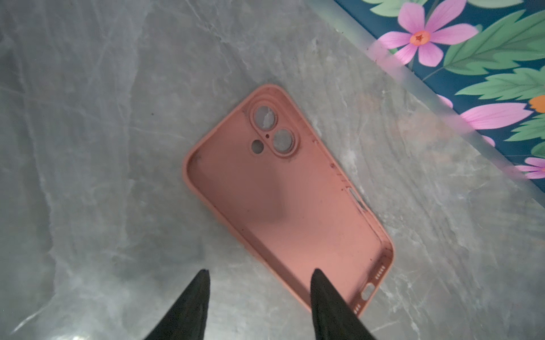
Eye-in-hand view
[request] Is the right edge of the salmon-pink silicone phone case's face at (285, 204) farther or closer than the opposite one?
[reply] farther
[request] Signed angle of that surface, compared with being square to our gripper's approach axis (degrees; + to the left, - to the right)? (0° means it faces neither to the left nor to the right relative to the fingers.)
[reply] -18
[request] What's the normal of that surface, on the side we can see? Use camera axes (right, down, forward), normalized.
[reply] x=0.35, y=-0.02, z=-0.94
